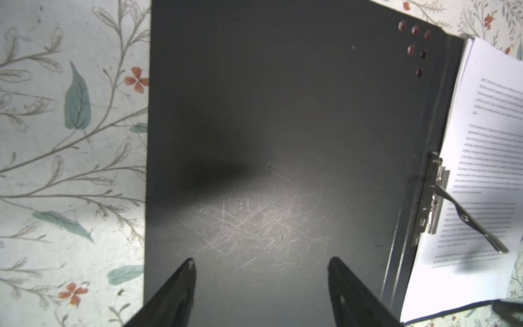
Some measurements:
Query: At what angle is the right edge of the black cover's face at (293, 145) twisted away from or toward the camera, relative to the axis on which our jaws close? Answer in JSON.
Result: {"direction": "away", "degrees": 15}
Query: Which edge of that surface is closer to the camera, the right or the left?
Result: Left
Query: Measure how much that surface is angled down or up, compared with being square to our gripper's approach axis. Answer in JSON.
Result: {"direction": "up", "degrees": 16}
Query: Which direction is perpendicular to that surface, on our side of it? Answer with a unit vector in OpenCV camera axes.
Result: [0.27, 0.17, -0.95]
